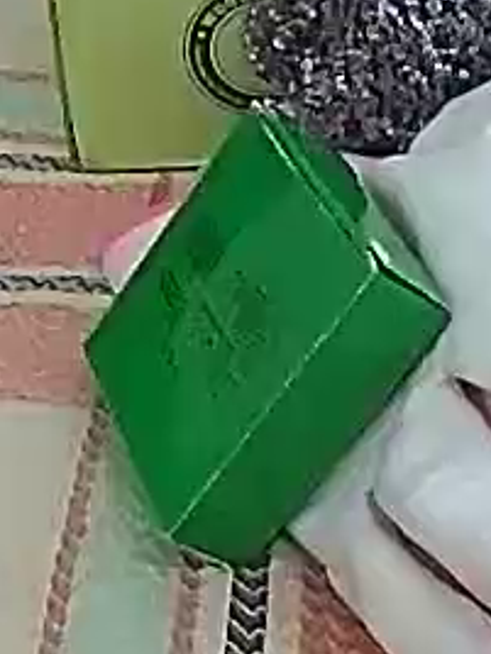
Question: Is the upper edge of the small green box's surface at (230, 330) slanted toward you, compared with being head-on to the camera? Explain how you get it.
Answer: Normal (right, down, forward): [-0.76, -0.36, -0.54]
Result: Nope

